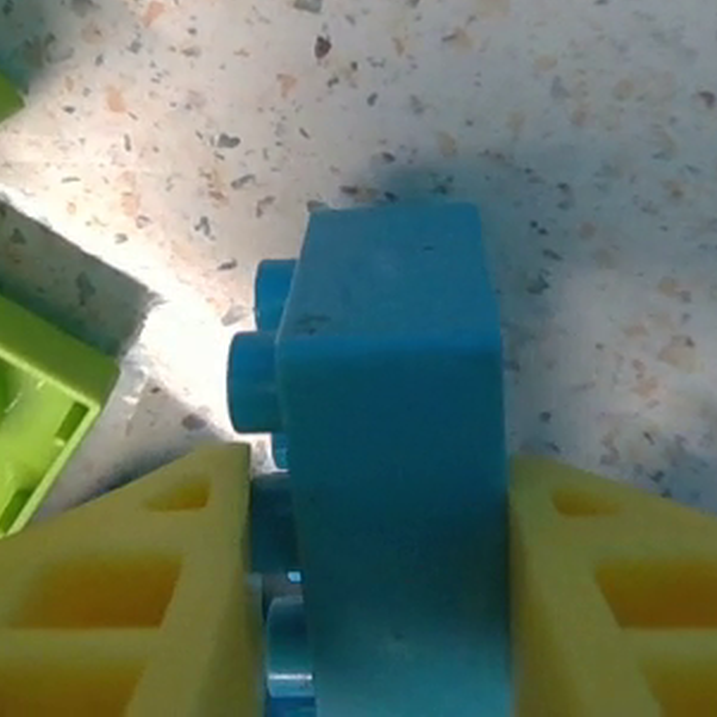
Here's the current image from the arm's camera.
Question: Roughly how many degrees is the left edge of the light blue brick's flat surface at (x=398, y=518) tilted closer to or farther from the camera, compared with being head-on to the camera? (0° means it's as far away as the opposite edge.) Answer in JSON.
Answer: {"direction": "none", "degrees": 0}

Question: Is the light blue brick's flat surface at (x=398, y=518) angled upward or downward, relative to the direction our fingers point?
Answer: up

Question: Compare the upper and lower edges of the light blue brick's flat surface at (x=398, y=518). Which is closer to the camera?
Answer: the upper edge

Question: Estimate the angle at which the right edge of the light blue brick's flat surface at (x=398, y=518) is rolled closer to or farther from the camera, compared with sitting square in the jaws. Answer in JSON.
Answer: {"direction": "closer", "degrees": 1}

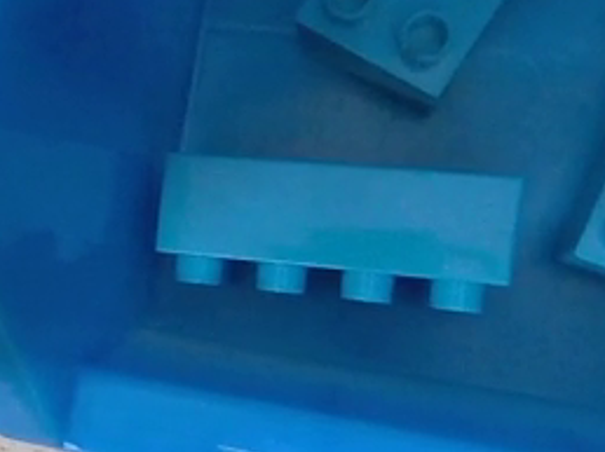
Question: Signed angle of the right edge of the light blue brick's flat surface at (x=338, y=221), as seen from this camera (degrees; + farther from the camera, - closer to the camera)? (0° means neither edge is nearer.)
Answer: 0

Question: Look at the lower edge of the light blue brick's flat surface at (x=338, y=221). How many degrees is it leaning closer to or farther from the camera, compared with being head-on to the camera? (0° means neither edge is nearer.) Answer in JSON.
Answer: {"direction": "closer", "degrees": 5}

